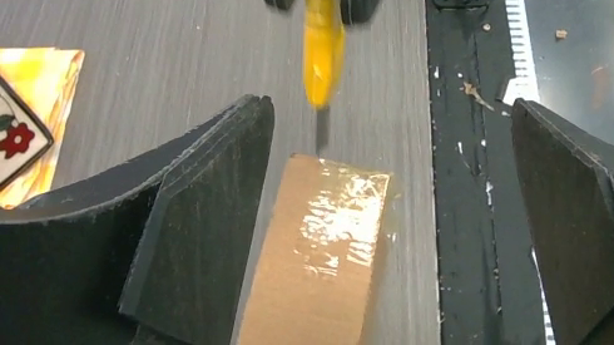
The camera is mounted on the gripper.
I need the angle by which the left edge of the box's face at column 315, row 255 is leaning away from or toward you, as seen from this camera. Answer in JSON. {"direction": "away", "degrees": 8}
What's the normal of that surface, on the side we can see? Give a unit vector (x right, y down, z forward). (-0.16, -0.20, -0.97)
